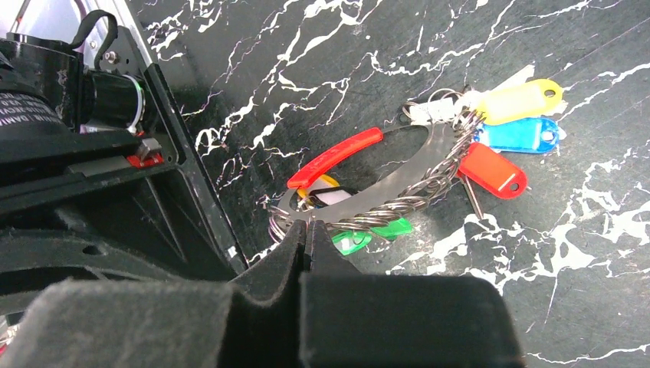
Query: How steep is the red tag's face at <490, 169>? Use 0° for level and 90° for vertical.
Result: 26 deg.
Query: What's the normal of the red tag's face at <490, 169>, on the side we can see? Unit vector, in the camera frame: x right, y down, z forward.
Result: (-0.04, 0.13, -0.99)
